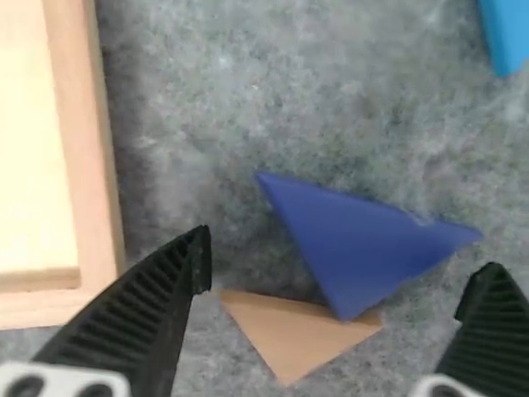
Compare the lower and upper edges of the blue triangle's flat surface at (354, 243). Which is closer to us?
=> Upper
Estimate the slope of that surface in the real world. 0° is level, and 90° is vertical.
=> 2 degrees
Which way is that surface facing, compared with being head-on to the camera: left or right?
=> Right
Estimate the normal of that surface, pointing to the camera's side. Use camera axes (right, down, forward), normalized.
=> [0.08, 0.20, -0.98]
